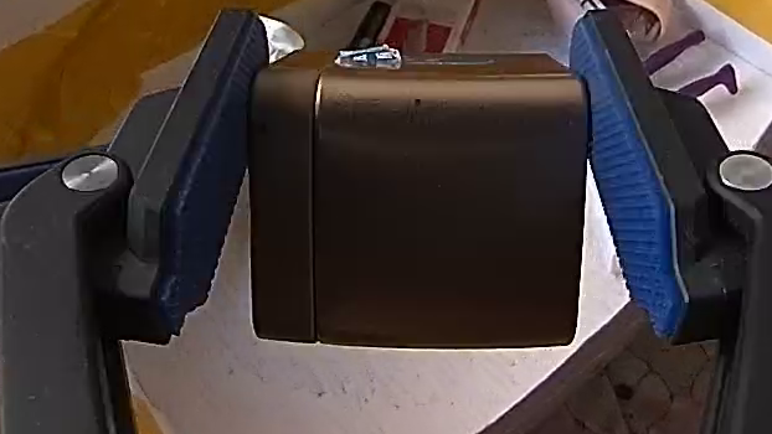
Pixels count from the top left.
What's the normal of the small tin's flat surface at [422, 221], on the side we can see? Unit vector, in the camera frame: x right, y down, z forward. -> [-0.04, 0.20, -0.98]
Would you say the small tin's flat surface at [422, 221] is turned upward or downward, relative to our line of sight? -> Down
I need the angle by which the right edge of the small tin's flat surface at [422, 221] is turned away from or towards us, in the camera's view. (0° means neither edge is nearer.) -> 0 deg
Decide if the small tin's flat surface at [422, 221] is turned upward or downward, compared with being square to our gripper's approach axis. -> Up
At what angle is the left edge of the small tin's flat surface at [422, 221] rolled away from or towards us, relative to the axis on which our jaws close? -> 0 deg
